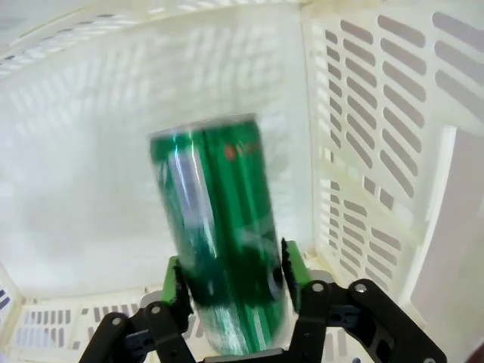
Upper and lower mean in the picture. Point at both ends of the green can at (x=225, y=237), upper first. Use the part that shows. (x=202, y=121) and (x=253, y=352)
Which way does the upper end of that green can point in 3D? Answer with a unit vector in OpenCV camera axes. (-0.17, -0.96, -0.22)
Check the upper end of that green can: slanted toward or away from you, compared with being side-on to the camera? toward me
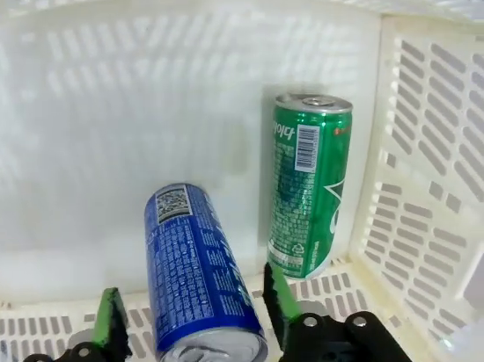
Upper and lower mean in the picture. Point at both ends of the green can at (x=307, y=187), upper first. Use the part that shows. (x=316, y=94) and (x=294, y=279)
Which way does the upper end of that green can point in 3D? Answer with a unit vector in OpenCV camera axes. (0.01, -0.91, -0.42)
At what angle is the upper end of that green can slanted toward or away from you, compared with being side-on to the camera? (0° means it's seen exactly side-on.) 27 degrees toward me
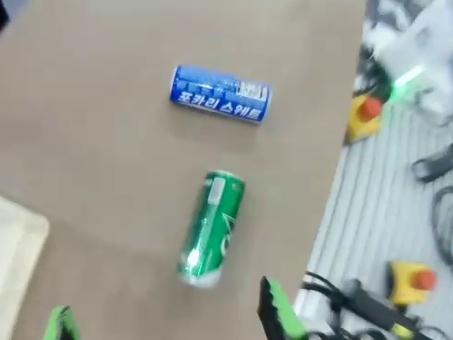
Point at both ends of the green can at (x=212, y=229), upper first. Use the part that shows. (x=229, y=172) and (x=195, y=285)
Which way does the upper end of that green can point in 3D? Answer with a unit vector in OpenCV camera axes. (0.28, -0.93, 0.26)
